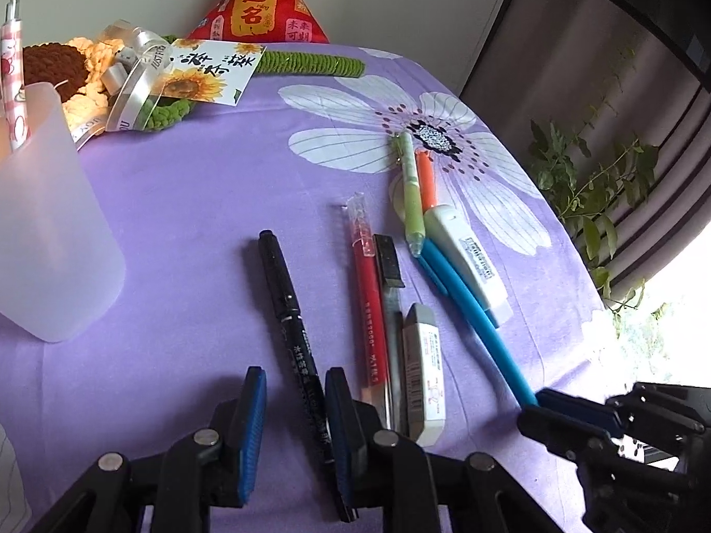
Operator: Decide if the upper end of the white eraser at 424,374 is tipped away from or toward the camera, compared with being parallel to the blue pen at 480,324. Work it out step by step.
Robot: Ends: upper 418,302; lower 425,446
Axis, lower to upper (right, down, forward): [-0.03, -0.87, 0.50]
Other ends: upper 419,243; lower 532,410
Other axis, lower to upper: [-0.54, -0.75, 0.37]
Result: Away
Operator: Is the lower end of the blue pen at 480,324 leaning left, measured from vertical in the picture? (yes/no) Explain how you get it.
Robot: Ends: lower 532,410; upper 419,243
Result: No
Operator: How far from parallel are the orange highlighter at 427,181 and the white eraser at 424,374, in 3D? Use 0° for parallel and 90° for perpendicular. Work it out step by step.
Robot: Ends: lower 431,213; upper 422,149
Axis, upper to lower (right, down, forward): [-0.11, 0.79, -0.60]
Other ends: upper 418,302; lower 425,446
Other axis, lower to upper: [-0.03, -0.87, 0.50]
Result: 11 degrees
